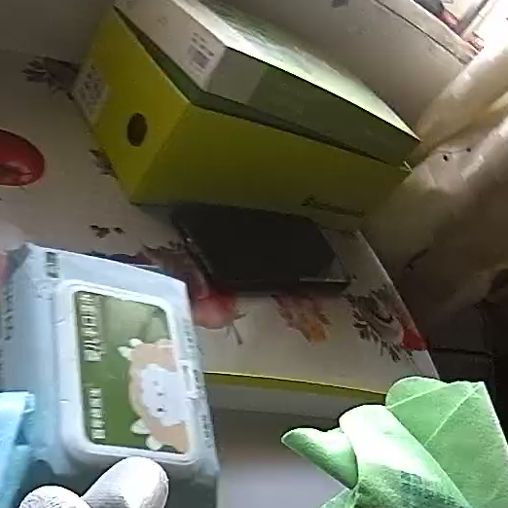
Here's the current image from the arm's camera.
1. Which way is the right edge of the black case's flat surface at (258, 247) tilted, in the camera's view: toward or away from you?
Away
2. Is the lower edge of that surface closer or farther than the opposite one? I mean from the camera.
Closer
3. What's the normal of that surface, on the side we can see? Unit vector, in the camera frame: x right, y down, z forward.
[0.55, -0.63, -0.55]
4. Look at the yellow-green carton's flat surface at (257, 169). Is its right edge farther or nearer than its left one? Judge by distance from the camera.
Farther
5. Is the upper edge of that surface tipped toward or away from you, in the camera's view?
Toward
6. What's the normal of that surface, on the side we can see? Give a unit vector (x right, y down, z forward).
[0.41, 0.78, -0.48]
